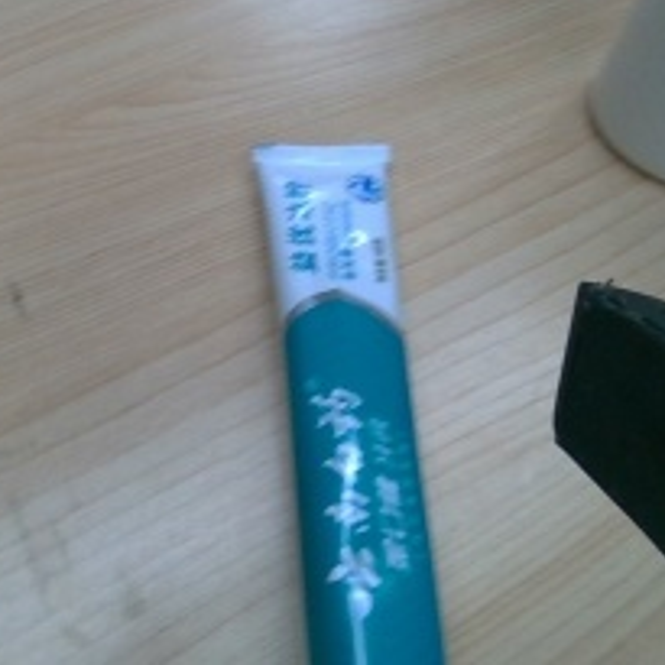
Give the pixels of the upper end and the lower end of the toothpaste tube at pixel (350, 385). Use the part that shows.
(320, 137) and (383, 663)
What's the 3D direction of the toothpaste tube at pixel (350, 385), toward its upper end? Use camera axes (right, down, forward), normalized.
(-0.08, -0.85, 0.51)
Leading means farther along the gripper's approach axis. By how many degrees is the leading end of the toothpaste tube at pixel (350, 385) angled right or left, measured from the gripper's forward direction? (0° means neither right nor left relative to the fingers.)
3° right
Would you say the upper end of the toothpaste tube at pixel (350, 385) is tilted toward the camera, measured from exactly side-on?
no
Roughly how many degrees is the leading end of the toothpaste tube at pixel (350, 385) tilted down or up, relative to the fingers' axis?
37° up
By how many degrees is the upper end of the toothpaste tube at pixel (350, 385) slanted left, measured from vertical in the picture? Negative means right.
7
